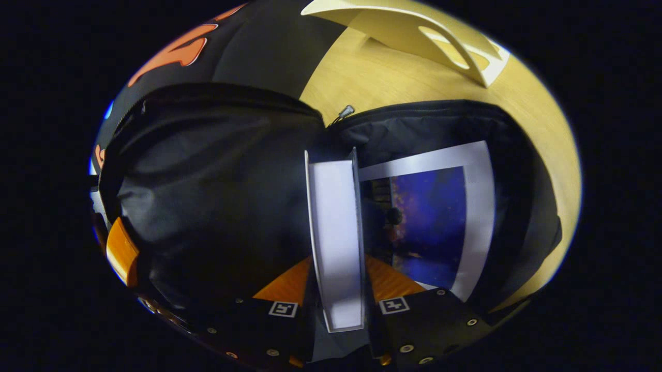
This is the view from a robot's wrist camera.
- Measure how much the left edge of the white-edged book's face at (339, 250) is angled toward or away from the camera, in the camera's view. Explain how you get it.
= Normal (right, down, forward): x=0.03, y=-0.19, z=-0.98
Result: 4 degrees toward the camera
